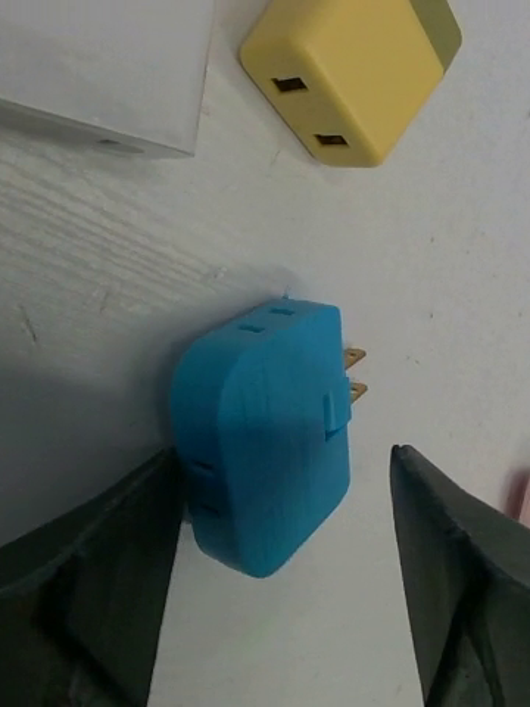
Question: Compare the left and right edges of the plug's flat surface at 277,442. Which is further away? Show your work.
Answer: Normal (right, down, forward): (0.75, 0.12, -0.65)
Result: the right edge

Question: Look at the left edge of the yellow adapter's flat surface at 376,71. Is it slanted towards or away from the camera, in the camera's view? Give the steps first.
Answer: Normal (right, down, forward): (0.52, 0.29, -0.80)
Result: towards the camera

